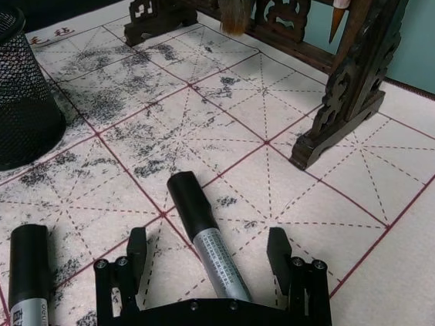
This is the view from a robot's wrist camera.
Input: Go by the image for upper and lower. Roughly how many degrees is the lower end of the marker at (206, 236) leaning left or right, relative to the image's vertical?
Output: Right by 23°.
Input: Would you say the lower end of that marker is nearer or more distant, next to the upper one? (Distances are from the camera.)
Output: Nearer.
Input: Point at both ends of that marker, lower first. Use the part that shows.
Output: (237, 308) and (179, 172)
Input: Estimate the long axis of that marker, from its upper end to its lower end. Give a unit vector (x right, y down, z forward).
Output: (0.40, 0.73, -0.55)
